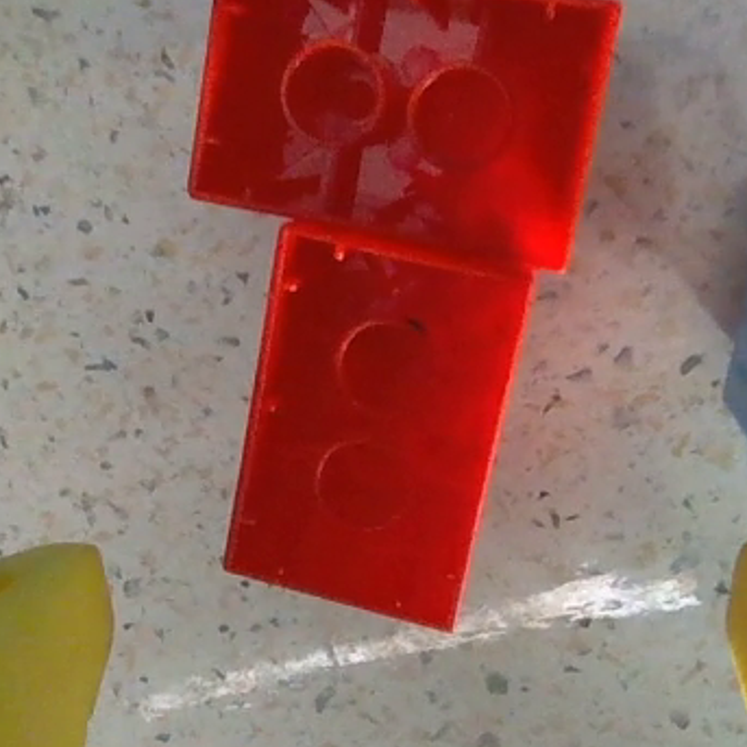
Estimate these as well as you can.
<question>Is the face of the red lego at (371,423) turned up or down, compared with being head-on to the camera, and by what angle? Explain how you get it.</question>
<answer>Normal (right, down, forward): [-0.19, 0.29, -0.94]
Result: 20° down.</answer>
